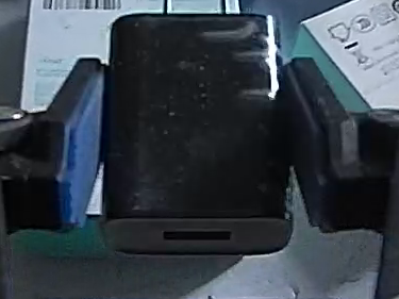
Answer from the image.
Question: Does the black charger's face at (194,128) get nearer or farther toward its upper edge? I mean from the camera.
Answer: Farther.

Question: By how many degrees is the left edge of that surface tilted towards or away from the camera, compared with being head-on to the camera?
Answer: 1° away from the camera.

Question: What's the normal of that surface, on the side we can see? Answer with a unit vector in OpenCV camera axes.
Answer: (-0.01, -0.42, -0.91)

